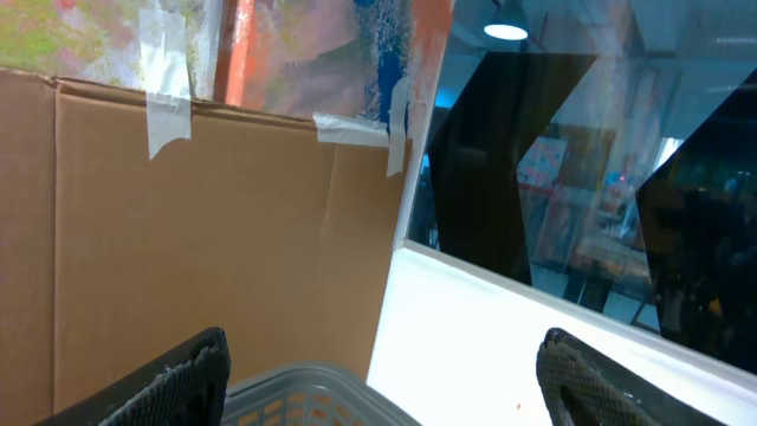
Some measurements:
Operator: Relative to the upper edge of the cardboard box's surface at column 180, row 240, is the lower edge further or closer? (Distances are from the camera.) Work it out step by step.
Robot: Normal (right, down, forward): [0.75, 0.27, -0.61]
Result: Further
